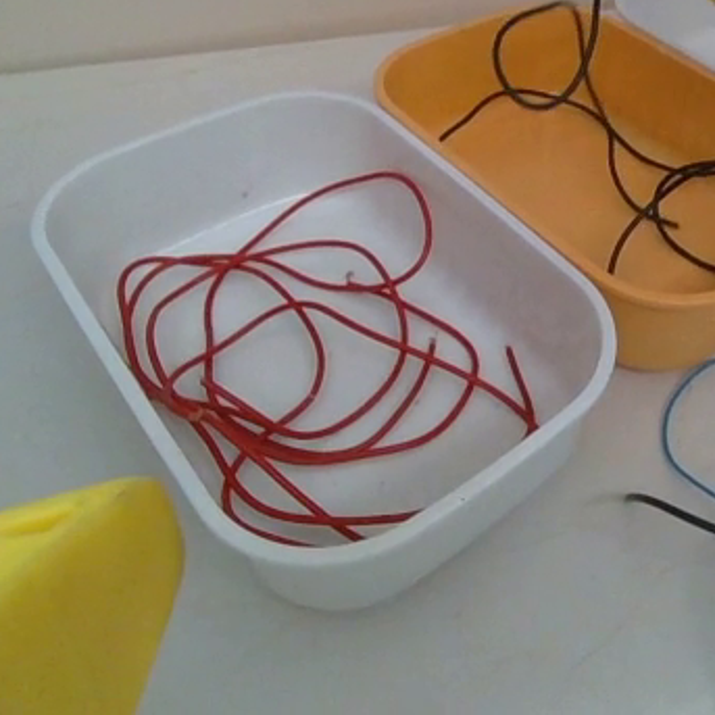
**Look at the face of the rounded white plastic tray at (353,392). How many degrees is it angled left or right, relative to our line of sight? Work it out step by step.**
Normal (right, down, forward): [-0.10, -0.61, -0.78]
Result: 7 degrees left

